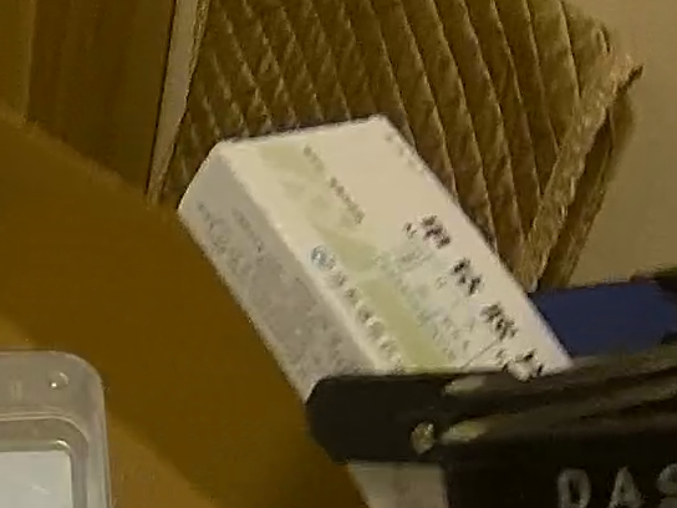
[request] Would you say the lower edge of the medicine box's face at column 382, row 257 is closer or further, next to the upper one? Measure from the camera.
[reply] Closer.
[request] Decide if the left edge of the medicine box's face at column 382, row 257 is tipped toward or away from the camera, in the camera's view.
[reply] Toward.
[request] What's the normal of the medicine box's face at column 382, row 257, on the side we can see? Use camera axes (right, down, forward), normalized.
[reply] [0.51, -0.60, -0.61]
